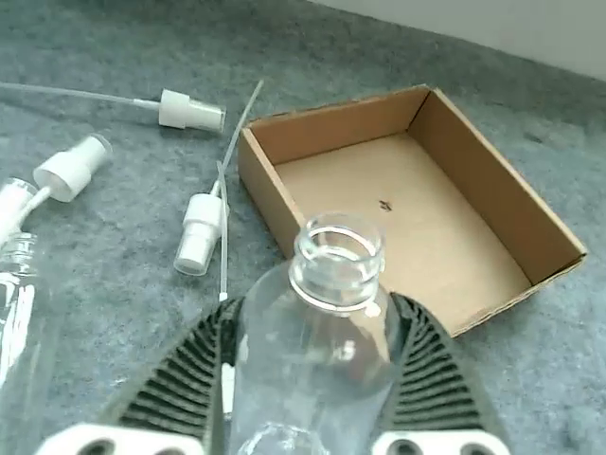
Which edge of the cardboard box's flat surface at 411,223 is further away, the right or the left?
right

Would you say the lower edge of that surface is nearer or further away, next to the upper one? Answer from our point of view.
nearer

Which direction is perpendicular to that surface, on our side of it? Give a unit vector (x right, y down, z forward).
x=0.21, y=-0.55, z=-0.81

